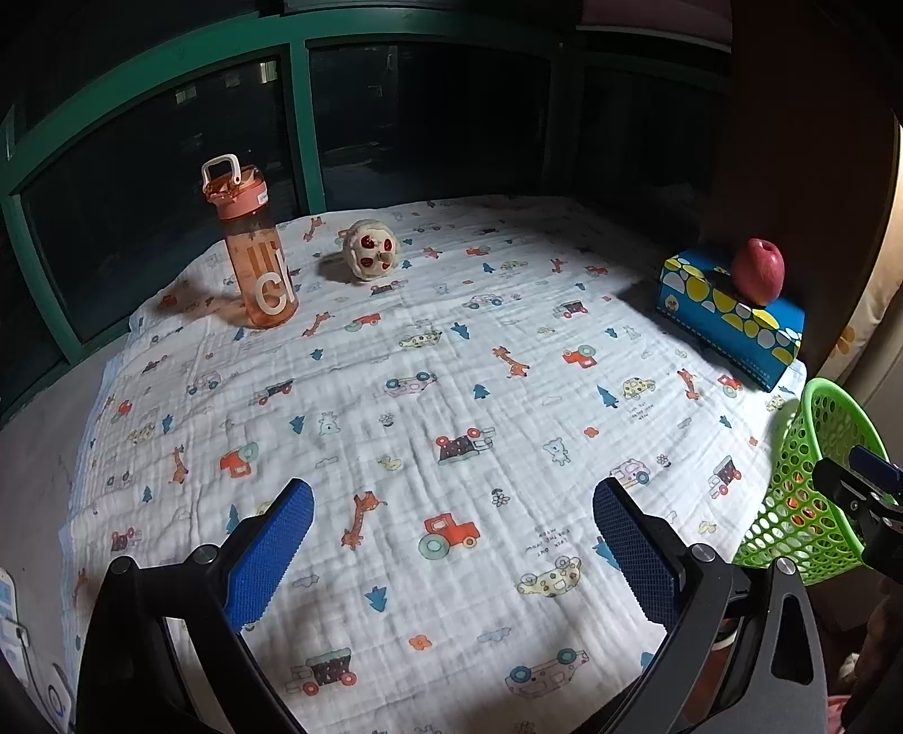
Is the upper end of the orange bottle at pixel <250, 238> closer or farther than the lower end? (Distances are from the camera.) closer
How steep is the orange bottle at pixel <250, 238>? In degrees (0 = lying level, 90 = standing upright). 89 deg
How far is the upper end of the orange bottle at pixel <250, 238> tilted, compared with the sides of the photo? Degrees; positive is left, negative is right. 16
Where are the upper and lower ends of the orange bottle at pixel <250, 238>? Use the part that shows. <229, 151> and <279, 324>
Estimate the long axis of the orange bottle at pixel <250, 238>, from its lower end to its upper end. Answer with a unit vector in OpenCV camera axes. [-0.02, -0.73, -0.69]
